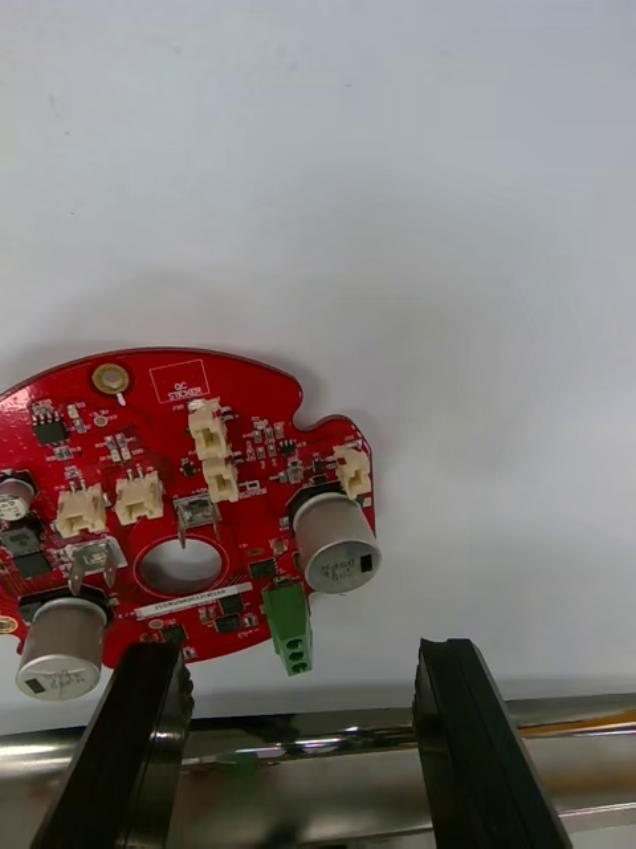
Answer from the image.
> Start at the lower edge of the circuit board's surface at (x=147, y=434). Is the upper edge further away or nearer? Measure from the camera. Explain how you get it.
Normal (right, down, forward): [0.22, 0.54, -0.81]
Result: Nearer.
